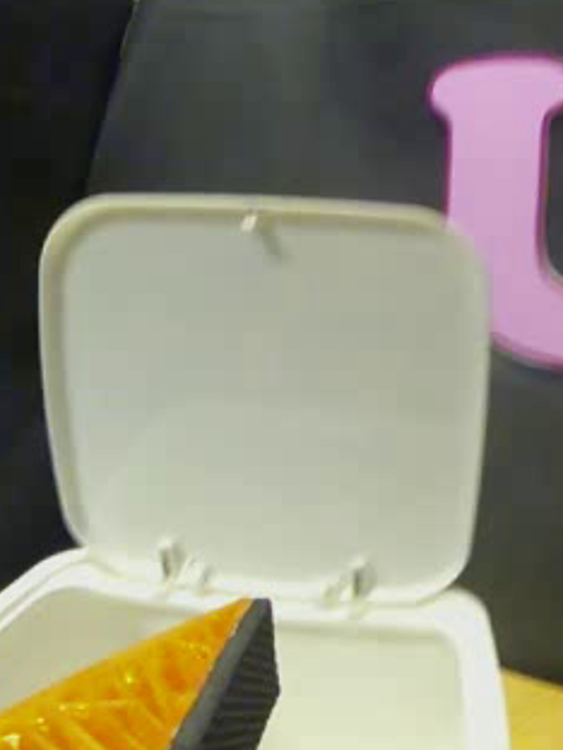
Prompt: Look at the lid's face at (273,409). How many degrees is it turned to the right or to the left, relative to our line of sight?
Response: to the left by 17°

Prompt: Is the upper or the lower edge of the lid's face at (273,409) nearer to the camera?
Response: the upper edge

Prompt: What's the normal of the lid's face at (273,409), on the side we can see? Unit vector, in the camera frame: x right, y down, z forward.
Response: x=-0.26, y=0.27, z=-0.93

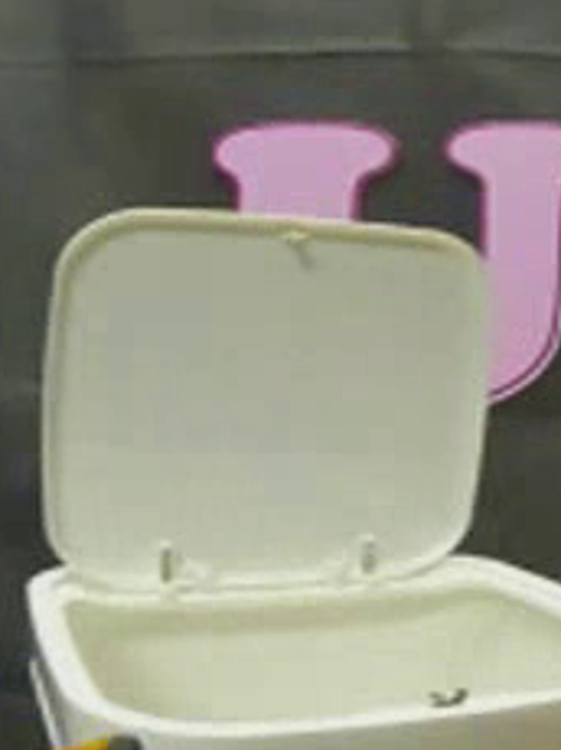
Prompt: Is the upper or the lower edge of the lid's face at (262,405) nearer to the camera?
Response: the upper edge

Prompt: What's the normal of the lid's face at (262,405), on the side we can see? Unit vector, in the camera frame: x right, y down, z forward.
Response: x=0.31, y=0.16, z=-0.94

